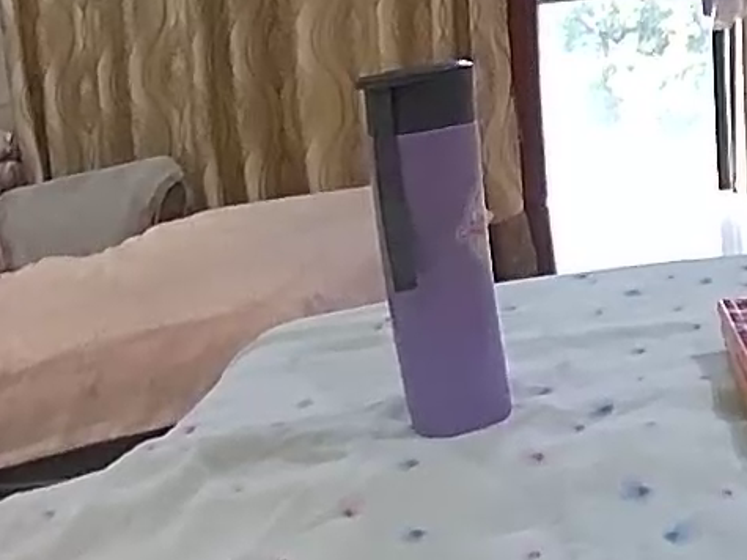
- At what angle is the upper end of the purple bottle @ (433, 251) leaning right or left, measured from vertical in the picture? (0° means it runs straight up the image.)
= Left by 9 degrees
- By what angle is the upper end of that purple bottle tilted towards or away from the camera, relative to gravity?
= Towards the camera by 1 degree
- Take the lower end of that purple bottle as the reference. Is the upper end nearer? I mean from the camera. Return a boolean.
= True
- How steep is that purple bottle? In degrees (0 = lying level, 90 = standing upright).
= 89 degrees
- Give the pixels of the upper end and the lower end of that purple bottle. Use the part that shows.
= (412, 67) and (468, 433)
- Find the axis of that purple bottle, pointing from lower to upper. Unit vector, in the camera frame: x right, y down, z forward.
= x=-0.20, y=-0.95, z=-0.24
